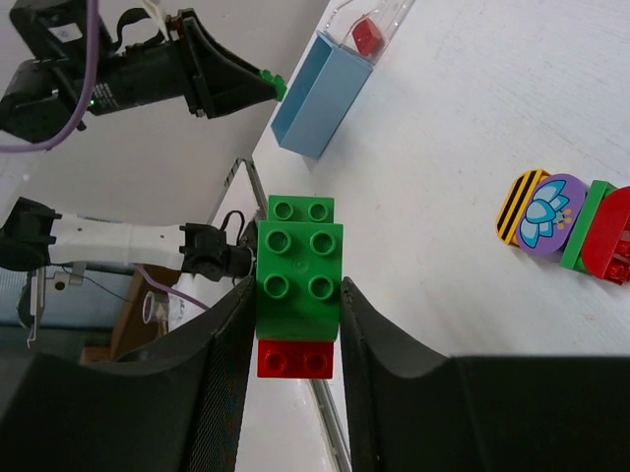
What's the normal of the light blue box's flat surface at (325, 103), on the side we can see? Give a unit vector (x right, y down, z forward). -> x=0.30, y=0.66, z=-0.68
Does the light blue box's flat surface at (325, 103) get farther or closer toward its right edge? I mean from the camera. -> farther
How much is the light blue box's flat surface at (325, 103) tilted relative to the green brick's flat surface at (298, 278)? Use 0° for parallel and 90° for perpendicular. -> 50°
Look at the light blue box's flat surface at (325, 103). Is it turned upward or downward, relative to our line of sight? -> down
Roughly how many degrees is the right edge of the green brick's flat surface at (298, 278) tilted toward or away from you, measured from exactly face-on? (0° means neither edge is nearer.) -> 0°
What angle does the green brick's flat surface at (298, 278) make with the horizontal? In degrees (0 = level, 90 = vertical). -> 60°
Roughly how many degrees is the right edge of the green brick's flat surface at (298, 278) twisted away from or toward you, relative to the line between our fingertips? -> 3° away
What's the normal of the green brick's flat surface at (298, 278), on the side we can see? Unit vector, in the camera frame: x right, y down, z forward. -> x=0.05, y=-0.08, z=-1.00
